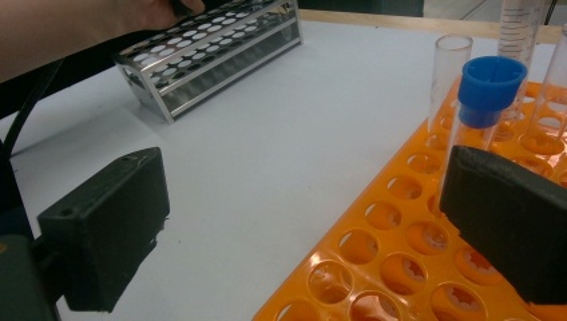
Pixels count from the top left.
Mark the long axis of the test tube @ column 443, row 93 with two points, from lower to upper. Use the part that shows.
column 433, row 148 and column 454, row 34
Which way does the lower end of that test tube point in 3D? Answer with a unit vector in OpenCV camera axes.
[0.26, 0.62, 0.74]
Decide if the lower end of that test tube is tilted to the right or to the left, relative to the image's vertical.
left
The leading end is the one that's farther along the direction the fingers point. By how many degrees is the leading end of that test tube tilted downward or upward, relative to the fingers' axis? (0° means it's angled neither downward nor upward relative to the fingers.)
58° down
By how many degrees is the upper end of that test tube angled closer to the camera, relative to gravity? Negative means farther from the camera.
8
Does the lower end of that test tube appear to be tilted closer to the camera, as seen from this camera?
no
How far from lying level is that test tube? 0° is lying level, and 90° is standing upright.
82°
